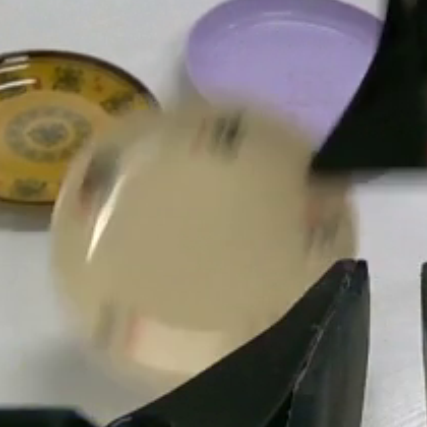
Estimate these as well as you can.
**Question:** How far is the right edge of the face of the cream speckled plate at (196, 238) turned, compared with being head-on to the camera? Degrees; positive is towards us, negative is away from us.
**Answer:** -5

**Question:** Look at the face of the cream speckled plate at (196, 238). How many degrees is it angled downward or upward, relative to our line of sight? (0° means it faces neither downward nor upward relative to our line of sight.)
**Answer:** upward by 17°

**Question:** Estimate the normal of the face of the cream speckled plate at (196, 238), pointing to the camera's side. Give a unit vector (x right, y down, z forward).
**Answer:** x=0.11, y=-0.32, z=-0.94

